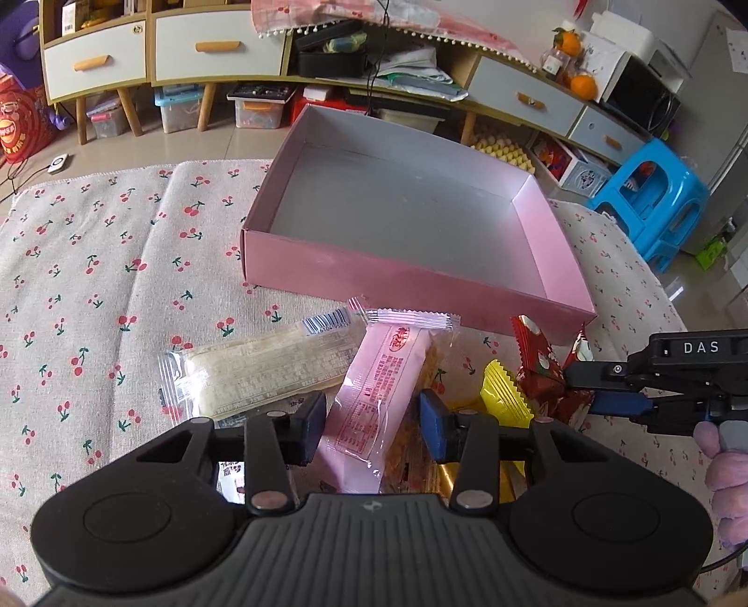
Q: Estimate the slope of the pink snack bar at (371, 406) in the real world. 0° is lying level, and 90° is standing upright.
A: 8 deg
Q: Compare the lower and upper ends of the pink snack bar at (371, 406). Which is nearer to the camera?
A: The lower end
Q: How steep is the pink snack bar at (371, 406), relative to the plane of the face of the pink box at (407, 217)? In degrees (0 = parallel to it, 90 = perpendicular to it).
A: 8 deg
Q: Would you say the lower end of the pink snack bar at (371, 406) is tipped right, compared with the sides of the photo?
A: No
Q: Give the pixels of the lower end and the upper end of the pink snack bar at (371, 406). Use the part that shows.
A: (337, 491) and (404, 319)
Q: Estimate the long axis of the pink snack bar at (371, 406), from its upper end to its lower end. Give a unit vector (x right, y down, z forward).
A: [-0.35, 0.79, -0.50]
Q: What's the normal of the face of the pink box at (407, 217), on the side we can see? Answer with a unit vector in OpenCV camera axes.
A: [0.26, -0.55, -0.79]
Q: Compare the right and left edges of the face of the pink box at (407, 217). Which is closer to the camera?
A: The left edge
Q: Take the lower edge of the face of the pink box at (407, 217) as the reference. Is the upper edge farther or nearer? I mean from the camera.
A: Farther
